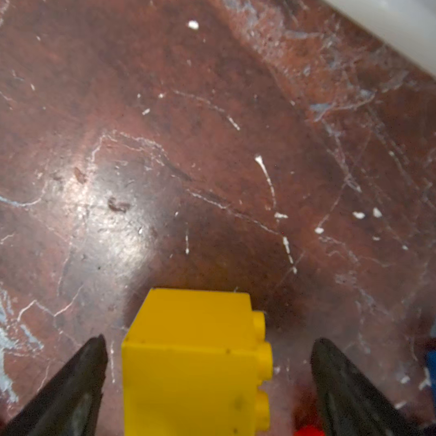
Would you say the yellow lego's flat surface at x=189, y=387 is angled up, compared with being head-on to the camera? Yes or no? No.
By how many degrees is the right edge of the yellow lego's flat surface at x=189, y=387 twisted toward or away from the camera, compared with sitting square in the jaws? Toward the camera by 4°.
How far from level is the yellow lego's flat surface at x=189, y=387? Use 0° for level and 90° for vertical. 3°.
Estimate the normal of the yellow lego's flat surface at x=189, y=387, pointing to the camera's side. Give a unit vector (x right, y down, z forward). (-0.02, 0.19, -0.98)
